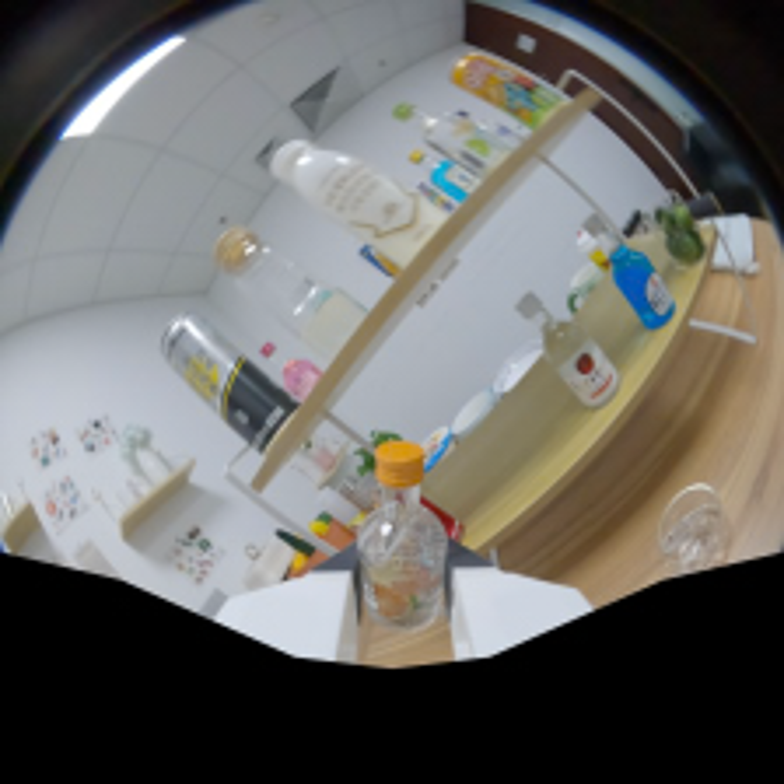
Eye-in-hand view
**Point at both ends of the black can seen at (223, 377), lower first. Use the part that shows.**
(279, 430) and (171, 322)

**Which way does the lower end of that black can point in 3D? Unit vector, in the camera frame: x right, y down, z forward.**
x=0.75, y=0.65, z=0.09

